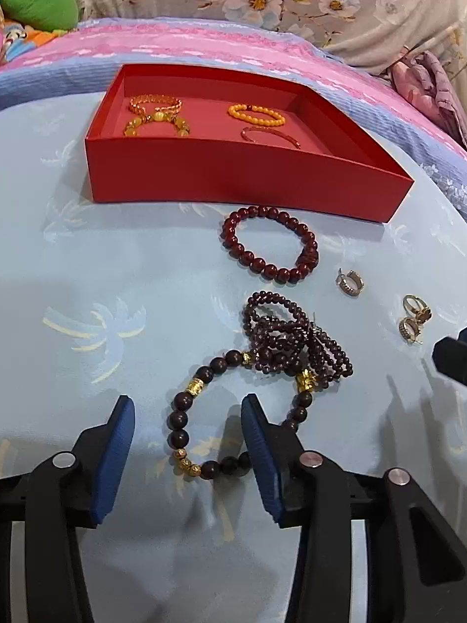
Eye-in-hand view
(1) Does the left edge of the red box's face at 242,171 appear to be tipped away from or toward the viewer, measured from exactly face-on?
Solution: toward
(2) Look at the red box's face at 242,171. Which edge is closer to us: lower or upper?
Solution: upper
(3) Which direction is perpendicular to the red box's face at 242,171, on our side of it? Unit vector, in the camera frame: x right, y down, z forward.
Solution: (0.15, 0.86, -0.48)
